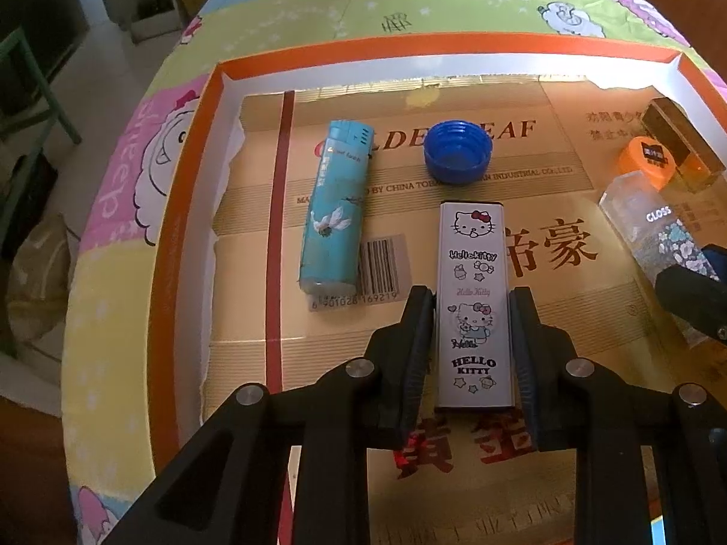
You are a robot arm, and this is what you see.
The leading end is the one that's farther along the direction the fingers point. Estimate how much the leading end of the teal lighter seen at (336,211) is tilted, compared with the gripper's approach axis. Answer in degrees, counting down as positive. -41
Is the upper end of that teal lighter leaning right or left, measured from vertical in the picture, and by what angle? right by 8 degrees
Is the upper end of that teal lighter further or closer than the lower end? further
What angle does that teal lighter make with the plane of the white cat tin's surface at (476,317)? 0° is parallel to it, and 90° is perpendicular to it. 3 degrees
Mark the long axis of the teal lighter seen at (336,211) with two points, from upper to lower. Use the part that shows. (351,120) and (327,303)
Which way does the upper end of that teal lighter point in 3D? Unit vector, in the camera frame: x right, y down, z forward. (0.06, -0.92, 0.38)
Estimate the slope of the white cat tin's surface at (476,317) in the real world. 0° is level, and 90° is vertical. 4 degrees
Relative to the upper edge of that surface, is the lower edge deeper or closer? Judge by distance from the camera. closer
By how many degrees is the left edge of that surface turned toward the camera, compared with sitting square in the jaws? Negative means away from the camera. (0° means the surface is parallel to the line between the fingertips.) 9
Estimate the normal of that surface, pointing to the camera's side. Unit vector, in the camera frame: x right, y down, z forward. (-0.09, -0.43, -0.90)
